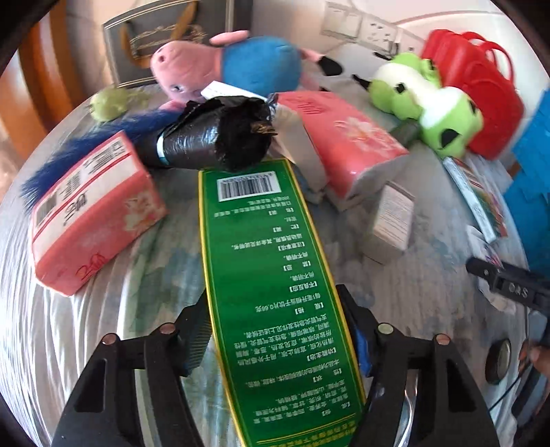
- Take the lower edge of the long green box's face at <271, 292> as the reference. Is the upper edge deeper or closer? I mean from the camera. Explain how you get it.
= Normal (right, down, forward): x=0.07, y=-0.47, z=-0.88
Result: deeper
